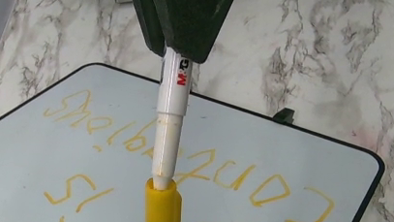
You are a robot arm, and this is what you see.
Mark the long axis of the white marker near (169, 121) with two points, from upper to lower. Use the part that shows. (180, 49) and (160, 189)
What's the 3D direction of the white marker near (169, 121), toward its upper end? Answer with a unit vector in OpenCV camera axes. x=0.16, y=-0.97, z=-0.20
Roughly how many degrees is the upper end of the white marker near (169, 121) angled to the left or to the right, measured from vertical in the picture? To the right by 8°.
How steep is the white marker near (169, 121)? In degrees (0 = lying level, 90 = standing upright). 36°.
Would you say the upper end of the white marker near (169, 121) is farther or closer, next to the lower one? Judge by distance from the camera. Closer.
